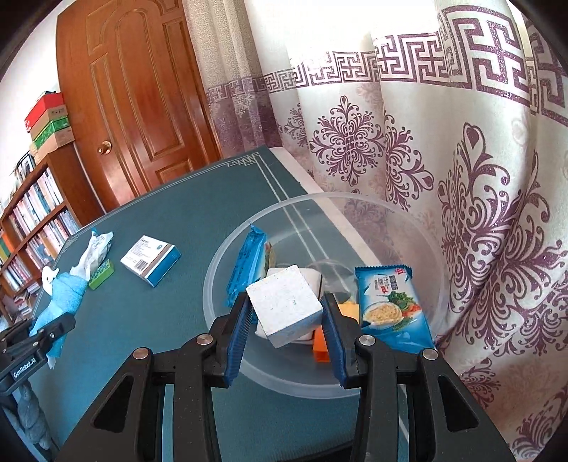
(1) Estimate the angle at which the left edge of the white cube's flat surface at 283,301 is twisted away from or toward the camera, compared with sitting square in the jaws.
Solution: away from the camera by 6 degrees
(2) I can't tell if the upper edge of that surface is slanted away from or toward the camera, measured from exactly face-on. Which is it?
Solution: away from the camera
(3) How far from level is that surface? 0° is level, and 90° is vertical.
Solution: 7 degrees
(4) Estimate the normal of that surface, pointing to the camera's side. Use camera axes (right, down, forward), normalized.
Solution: [-0.10, -0.70, -0.71]
